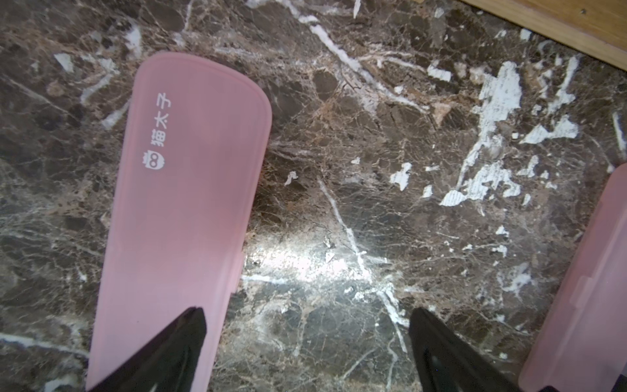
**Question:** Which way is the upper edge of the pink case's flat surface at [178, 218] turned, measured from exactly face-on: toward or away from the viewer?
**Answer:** Toward

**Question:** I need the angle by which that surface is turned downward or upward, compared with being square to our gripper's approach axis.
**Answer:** Up by 17°

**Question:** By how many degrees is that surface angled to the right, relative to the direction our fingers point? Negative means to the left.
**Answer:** 7

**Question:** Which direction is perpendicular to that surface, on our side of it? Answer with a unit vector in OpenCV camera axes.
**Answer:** (0.16, 0.17, -0.97)

